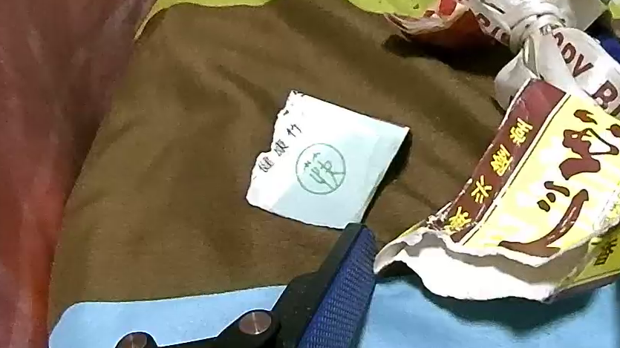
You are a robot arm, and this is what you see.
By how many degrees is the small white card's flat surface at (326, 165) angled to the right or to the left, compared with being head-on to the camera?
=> left by 5°
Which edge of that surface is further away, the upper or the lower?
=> upper
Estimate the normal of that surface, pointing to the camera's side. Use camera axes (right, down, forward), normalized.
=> (-0.11, -0.13, -0.99)
